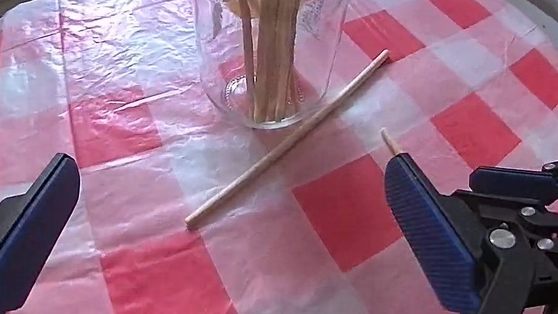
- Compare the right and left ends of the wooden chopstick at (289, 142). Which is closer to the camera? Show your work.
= Ends: right (388, 52); left (185, 224)
Axis, left to right (right, down, forward): [0.69, -0.58, 0.44]
Result: left
